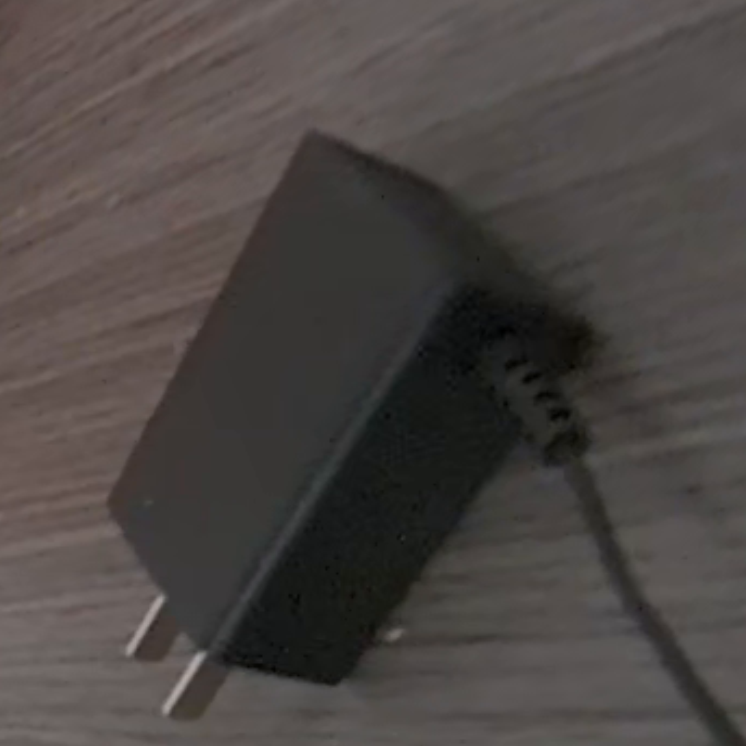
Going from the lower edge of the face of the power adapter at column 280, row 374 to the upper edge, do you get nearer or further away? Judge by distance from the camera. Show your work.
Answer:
Normal (right, down, forward): x=-0.66, y=-0.26, z=-0.70
Result: further away
